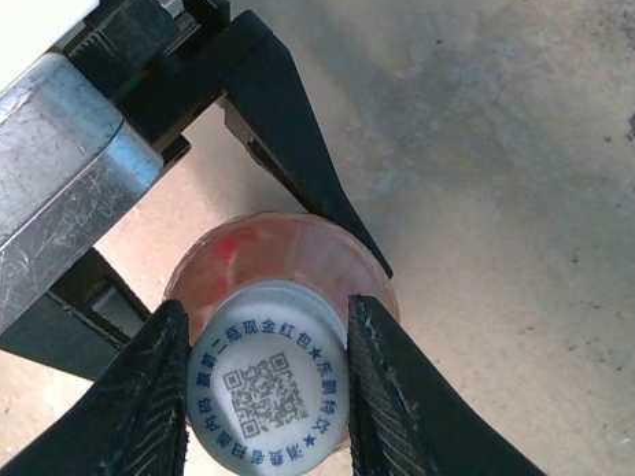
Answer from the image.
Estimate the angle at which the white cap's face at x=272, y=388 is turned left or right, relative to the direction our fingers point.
left by 4°
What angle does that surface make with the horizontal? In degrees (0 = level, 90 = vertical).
2°
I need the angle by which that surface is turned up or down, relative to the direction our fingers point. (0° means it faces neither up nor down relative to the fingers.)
up by 36°
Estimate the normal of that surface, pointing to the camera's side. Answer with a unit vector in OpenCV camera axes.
[0.02, 0.03, -1.00]
